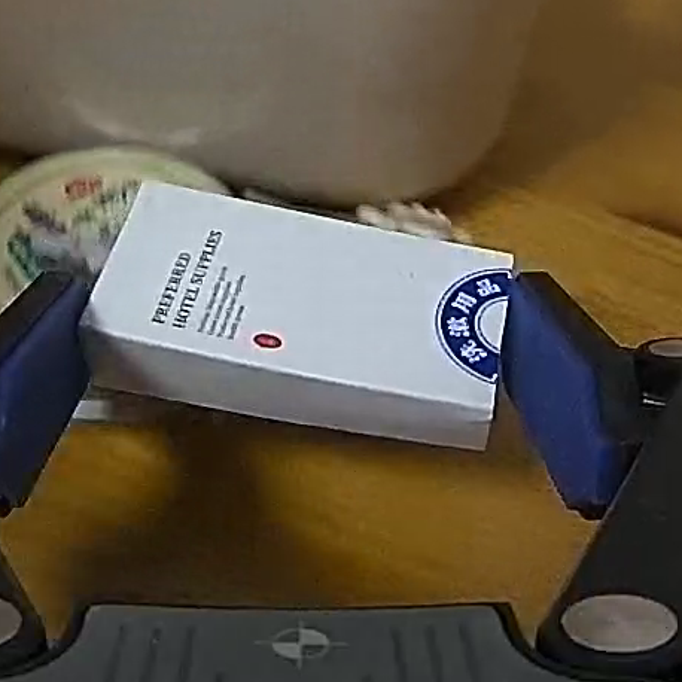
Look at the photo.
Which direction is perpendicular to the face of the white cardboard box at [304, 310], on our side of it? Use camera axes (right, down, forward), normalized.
(0.06, -0.51, -0.86)
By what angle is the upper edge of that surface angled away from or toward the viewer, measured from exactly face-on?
33° away.
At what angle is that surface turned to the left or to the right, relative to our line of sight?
2° right.
